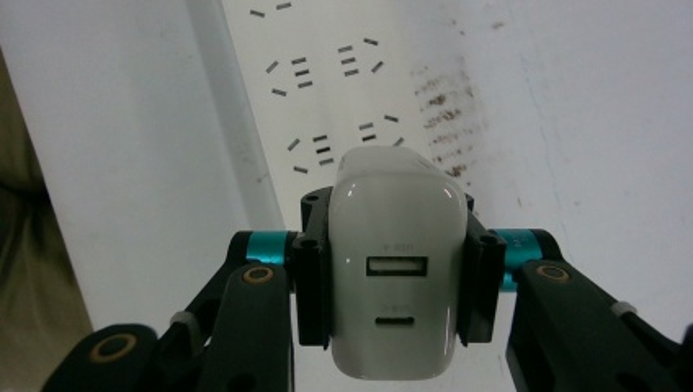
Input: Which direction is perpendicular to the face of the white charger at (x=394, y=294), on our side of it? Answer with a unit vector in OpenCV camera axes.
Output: x=-0.01, y=0.23, z=-0.97
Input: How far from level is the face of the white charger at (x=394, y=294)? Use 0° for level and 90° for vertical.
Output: 11 degrees
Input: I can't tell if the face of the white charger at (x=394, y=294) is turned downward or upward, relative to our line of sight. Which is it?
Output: downward
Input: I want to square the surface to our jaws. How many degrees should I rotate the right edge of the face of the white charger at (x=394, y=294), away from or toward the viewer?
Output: turn it away from the viewer by 1 degree
